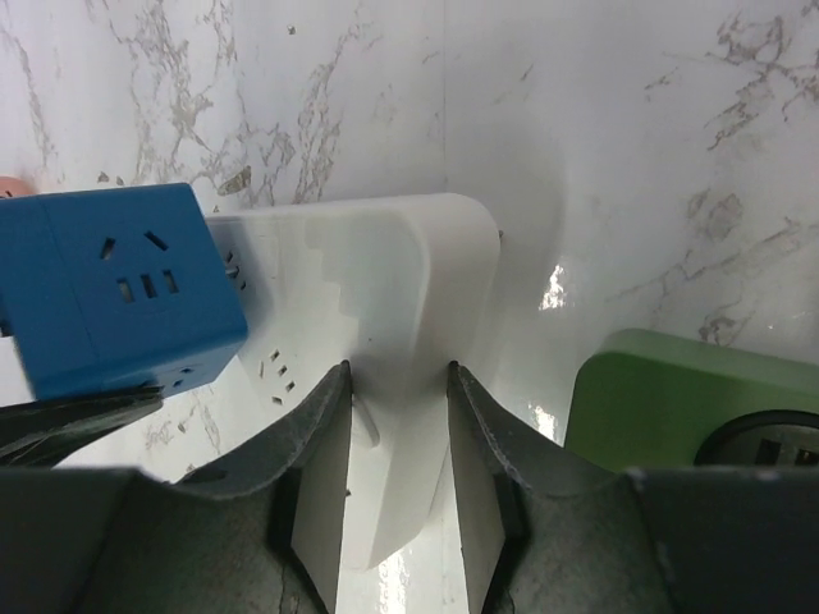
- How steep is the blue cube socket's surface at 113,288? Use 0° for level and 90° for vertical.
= 71 degrees.
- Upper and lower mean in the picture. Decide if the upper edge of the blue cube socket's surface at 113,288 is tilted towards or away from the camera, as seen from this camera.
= Away.
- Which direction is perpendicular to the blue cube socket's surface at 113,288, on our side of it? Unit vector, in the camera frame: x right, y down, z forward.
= (0.50, -0.36, -0.78)
